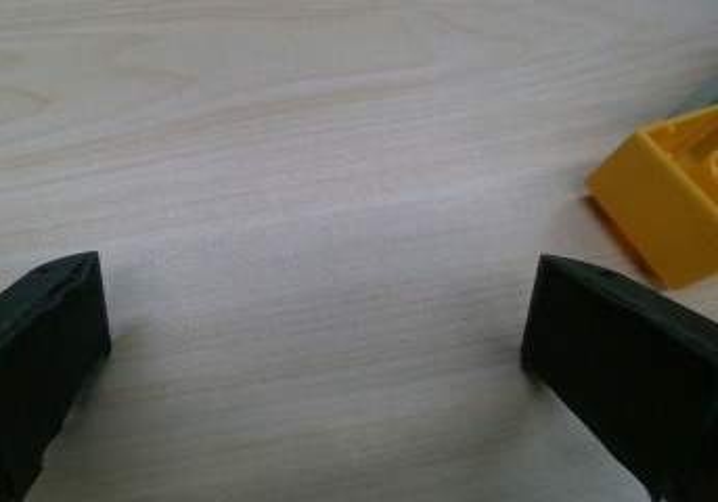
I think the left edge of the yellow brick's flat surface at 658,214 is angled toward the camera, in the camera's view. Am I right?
No.

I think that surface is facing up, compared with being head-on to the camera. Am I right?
No.

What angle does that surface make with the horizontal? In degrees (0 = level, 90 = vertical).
85°.

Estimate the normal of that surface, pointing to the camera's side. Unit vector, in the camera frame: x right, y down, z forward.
(-0.88, 0.26, -0.38)

